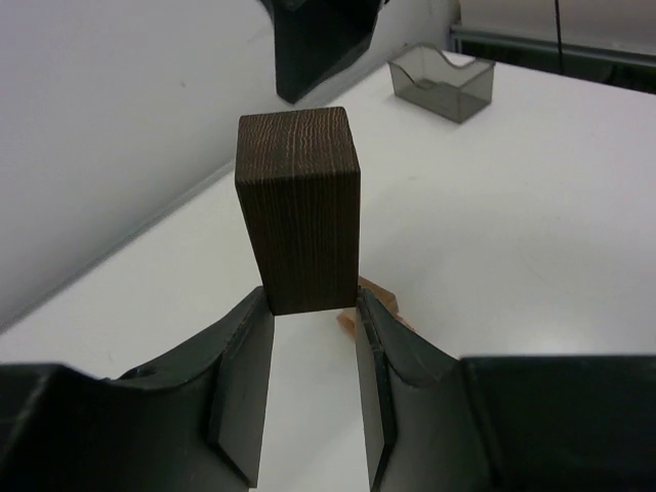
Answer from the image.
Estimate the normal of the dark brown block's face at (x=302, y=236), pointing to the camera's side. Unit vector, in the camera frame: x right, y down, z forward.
(0.09, 0.75, -0.66)
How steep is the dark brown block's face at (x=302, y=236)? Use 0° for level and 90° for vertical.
89 deg
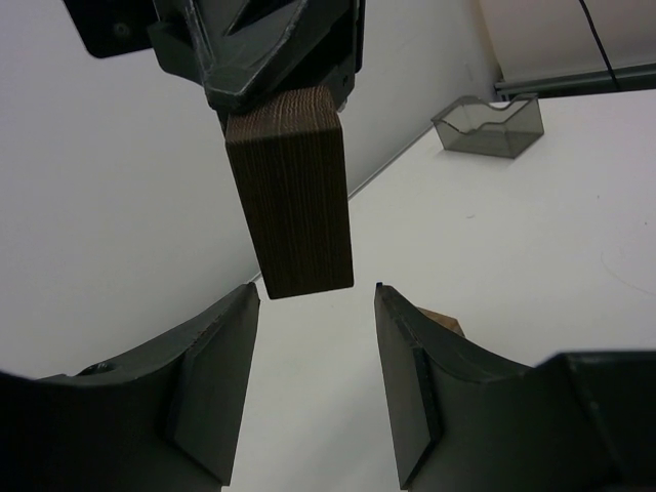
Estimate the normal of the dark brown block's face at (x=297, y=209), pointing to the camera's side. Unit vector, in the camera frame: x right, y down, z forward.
(0.08, 0.63, -0.78)
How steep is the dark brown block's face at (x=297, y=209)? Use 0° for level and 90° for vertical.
83 deg
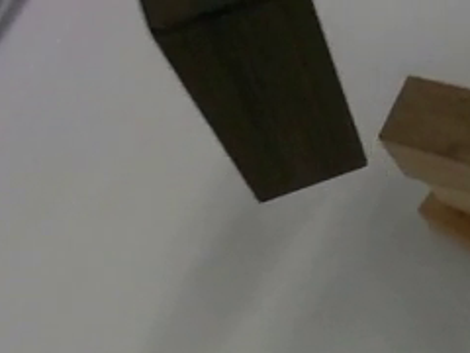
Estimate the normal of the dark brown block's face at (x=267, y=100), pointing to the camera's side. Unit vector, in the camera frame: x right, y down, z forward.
(0.12, 0.76, -0.64)
